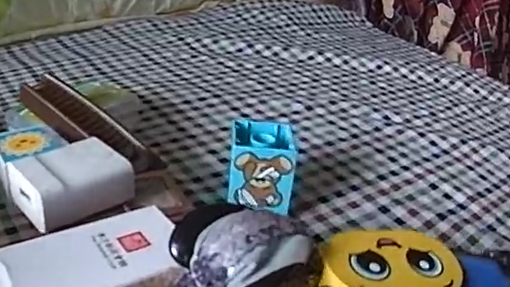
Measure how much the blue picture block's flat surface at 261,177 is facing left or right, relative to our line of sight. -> right by 2 degrees
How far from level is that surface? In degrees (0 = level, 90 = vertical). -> 89 degrees
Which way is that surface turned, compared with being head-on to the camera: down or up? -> down
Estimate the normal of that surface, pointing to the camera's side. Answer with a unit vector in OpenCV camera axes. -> x=0.03, y=0.43, z=-0.90
